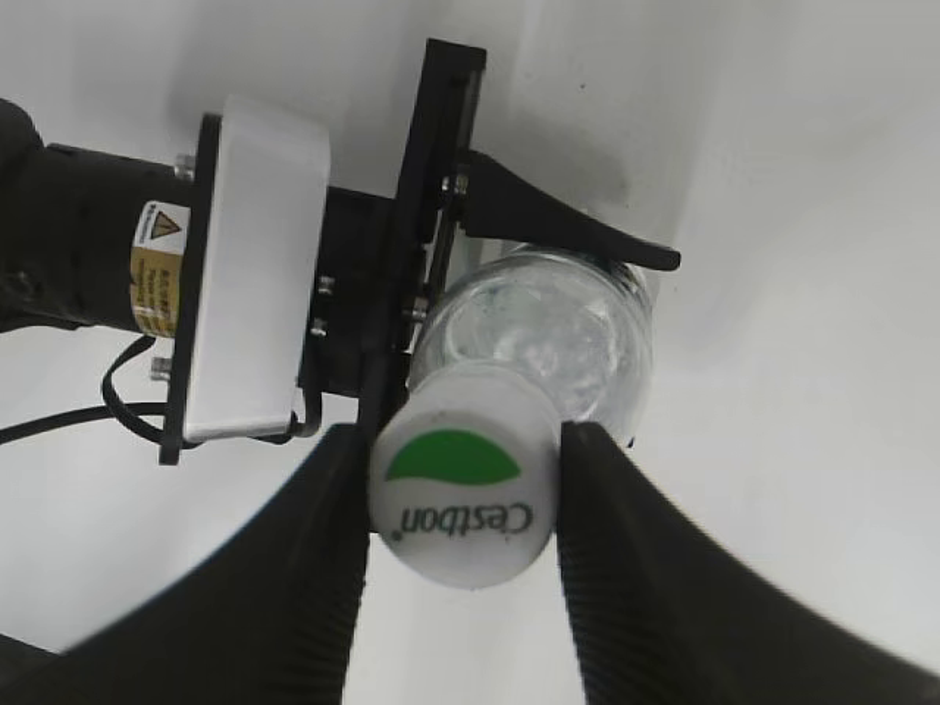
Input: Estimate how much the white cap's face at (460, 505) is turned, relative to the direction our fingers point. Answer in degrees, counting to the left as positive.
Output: 14
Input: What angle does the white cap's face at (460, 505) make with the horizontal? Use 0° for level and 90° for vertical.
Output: 2 degrees
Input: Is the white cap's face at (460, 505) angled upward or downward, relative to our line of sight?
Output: Downward
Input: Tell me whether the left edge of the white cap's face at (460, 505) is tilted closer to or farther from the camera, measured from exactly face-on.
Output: Farther from the camera
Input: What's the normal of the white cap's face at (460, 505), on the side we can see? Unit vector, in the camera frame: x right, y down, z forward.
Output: x=-0.21, y=0.22, z=-0.95
